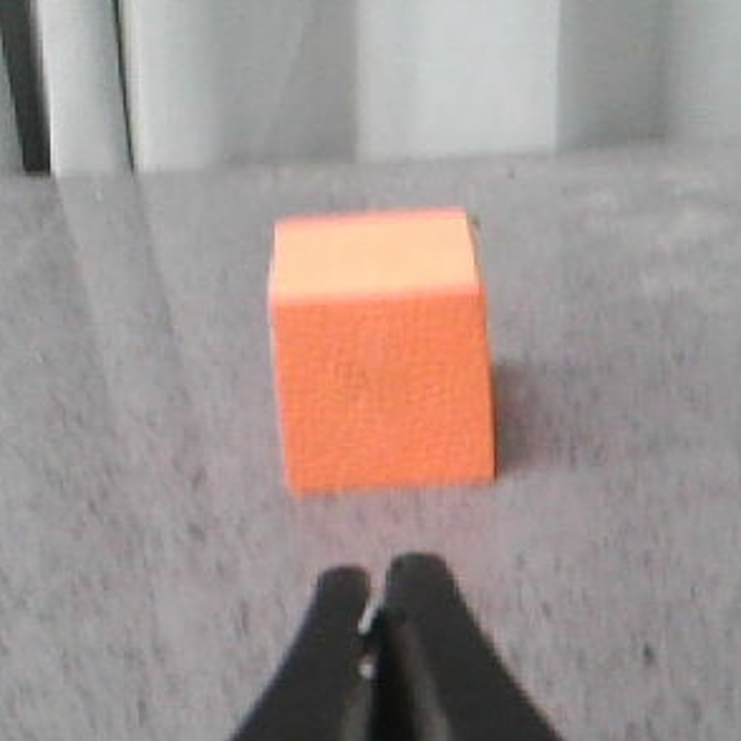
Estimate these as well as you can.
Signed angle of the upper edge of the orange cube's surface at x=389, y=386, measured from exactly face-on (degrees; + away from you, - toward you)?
-27
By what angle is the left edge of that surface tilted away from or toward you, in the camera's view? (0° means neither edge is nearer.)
2 degrees toward me
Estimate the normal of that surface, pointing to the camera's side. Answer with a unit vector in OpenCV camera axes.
x=0.01, y=0.44, z=-0.90
